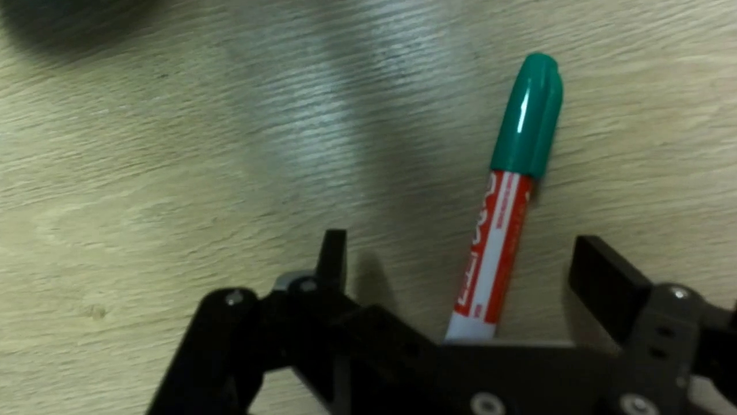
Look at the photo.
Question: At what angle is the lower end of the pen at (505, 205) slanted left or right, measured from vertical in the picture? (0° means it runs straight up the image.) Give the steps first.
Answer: Ends: lower (469, 348); upper (544, 54)
Result: 14° left

